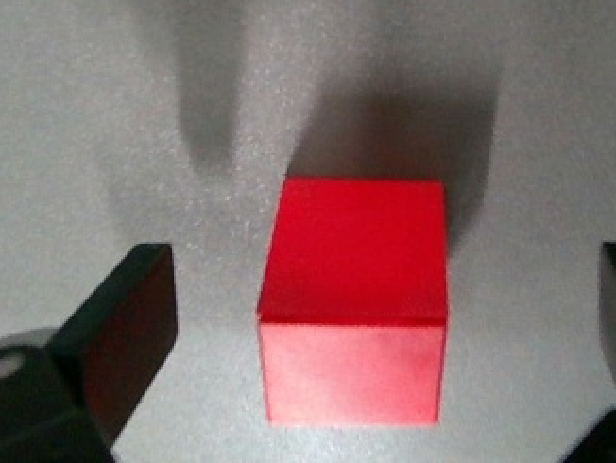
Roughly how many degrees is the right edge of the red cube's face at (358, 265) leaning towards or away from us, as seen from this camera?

towards by 1 degree

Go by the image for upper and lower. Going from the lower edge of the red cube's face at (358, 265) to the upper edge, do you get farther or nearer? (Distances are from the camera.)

farther

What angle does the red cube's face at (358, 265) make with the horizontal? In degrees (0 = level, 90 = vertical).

88 degrees

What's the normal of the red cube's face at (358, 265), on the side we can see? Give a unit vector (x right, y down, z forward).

[-0.06, -0.67, -0.74]

